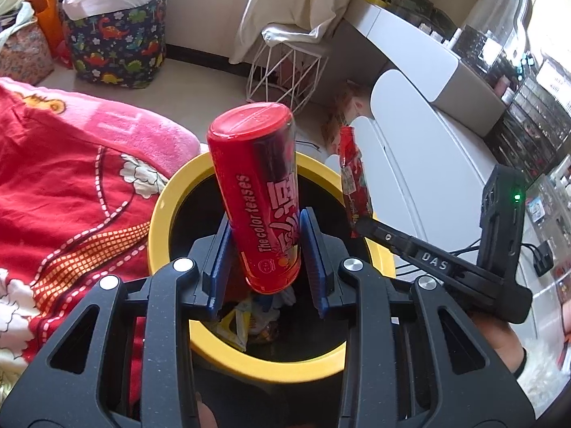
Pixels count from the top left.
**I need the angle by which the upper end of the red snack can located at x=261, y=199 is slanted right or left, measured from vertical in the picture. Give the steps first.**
Ends: upper x=249, y=103; lower x=275, y=294
Result: 8° left

